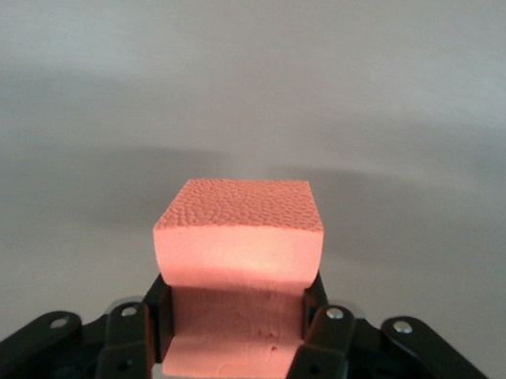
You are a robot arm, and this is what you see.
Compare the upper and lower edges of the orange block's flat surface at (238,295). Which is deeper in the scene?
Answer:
the lower edge
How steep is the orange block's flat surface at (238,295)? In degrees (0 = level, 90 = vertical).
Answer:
3 deg
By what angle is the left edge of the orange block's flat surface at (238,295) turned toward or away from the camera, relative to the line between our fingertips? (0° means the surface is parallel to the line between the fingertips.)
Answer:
0 deg
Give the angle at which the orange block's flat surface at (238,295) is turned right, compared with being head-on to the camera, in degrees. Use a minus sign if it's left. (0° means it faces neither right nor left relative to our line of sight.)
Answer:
-4
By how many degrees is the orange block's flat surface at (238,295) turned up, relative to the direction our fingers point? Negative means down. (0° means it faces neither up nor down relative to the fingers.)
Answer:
-8
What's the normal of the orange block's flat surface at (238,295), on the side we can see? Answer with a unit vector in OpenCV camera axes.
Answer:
[-0.03, 0.32, -0.95]
